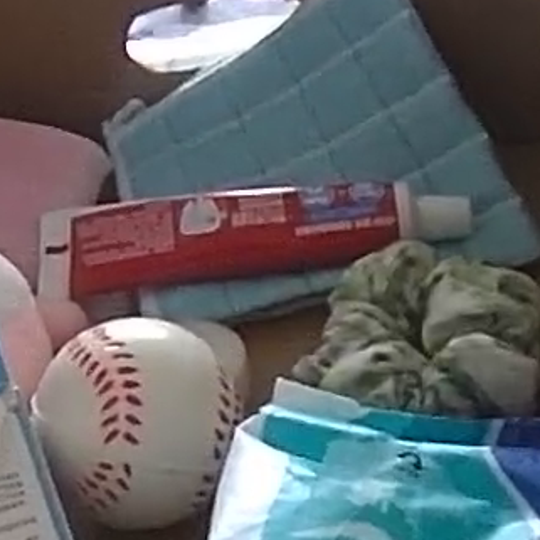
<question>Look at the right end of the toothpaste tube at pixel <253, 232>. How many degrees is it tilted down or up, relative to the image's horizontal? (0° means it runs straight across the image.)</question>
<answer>8 degrees up</answer>
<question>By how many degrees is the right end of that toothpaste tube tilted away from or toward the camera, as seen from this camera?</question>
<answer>4 degrees toward</answer>
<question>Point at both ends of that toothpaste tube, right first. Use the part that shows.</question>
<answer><471, 206> and <36, 266></answer>
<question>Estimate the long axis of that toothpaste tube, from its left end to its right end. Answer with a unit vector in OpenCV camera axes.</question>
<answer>[0.99, -0.13, -0.05]</answer>
